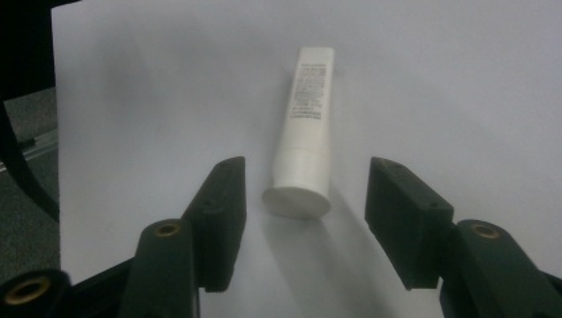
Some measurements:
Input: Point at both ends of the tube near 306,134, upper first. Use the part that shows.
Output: 314,47 and 298,218
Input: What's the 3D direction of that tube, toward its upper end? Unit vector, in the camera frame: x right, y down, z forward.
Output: (0.12, -0.82, 0.56)
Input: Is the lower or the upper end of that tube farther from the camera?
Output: Upper.
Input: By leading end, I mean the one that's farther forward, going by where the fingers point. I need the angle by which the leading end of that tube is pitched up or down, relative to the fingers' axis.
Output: Up by 38 degrees.
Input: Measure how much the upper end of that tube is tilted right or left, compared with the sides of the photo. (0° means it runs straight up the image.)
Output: Right by 5 degrees.
